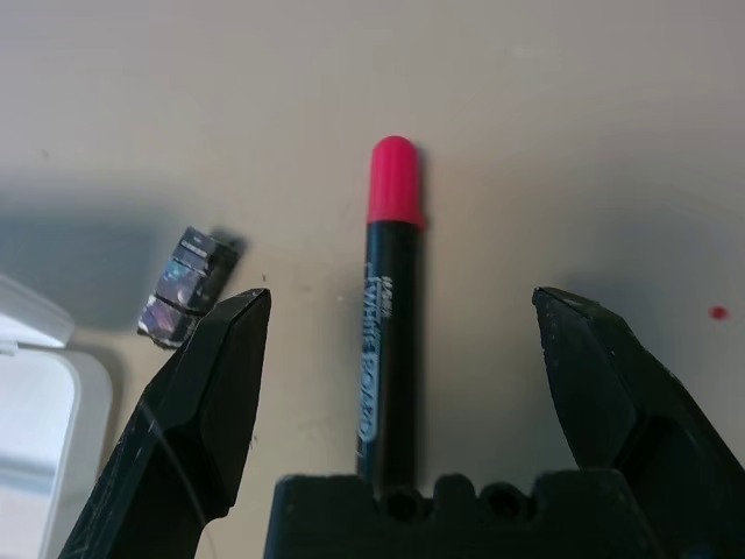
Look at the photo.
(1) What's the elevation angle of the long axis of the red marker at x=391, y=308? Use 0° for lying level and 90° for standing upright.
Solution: 2 deg
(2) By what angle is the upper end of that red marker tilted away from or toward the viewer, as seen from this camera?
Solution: away by 9 deg
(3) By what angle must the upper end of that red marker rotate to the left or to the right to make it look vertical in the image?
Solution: turn it left by 3 deg
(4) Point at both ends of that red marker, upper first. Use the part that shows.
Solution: x=398, y=136 and x=383, y=486
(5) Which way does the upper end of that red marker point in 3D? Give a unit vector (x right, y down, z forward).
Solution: (0.05, -0.98, 0.19)
